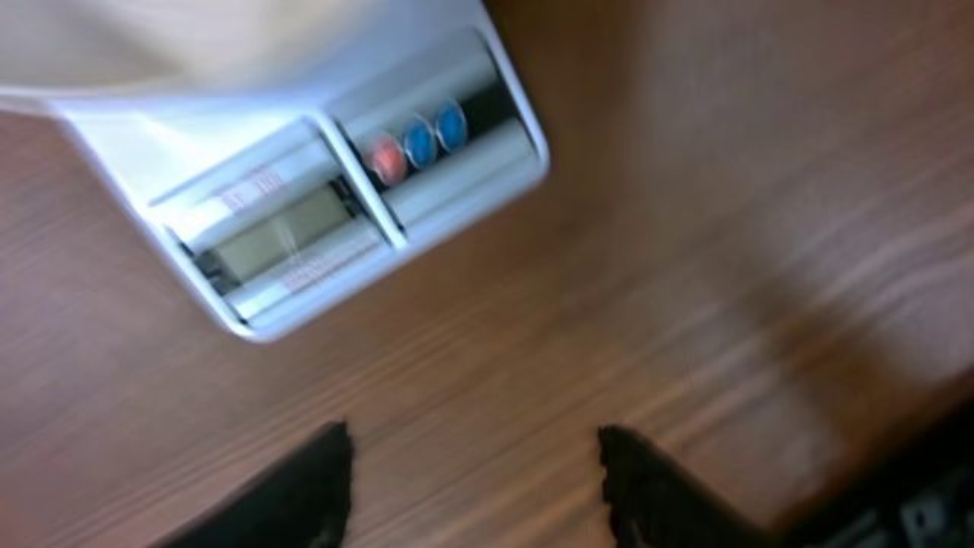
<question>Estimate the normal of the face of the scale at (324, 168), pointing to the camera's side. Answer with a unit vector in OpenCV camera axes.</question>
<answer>(0.26, 0.24, -0.94)</answer>
